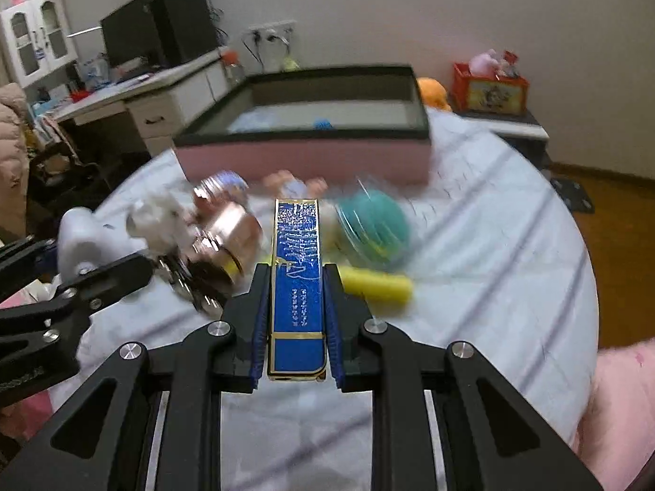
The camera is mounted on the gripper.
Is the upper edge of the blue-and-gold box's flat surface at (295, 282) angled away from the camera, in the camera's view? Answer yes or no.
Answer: Yes.
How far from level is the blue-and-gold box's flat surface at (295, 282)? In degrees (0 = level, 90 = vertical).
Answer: 14°.
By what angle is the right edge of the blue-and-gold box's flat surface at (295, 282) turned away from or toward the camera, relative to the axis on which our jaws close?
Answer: 1° toward.
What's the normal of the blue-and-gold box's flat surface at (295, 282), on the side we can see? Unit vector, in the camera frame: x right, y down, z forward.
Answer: x=0.08, y=-0.54, z=-0.84
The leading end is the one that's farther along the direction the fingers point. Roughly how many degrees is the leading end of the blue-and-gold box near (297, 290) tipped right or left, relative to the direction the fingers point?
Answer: 1° right.
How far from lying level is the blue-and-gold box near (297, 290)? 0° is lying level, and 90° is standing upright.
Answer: 10°.
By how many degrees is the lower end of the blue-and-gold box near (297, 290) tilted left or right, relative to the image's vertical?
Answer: 0°.
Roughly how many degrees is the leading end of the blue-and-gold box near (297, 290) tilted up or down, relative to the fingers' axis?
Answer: 34° up.
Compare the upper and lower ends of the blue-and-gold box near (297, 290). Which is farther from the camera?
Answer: Upper.
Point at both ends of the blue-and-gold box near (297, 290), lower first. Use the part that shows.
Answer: (296, 379) and (297, 199)
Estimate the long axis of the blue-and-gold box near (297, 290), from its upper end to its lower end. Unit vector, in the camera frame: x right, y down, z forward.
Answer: x=0.06, y=0.85, z=-0.53
